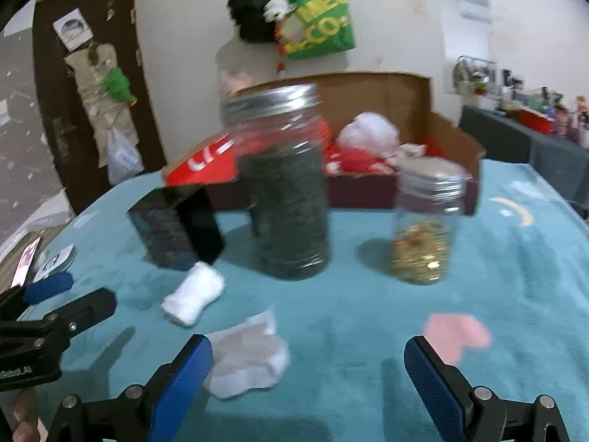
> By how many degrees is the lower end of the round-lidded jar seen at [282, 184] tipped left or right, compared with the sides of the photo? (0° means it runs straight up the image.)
10° right.
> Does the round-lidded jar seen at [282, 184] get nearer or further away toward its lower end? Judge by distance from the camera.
Further away.
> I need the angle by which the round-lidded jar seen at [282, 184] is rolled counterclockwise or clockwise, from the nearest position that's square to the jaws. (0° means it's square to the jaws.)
8° counterclockwise.
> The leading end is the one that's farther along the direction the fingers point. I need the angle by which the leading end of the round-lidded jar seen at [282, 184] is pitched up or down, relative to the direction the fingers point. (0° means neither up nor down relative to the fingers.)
65° down.
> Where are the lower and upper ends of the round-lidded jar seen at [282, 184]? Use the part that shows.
[300, 279] and [266, 90]
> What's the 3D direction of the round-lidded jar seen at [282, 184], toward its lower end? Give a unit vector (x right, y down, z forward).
x=0.15, y=0.86, z=0.48
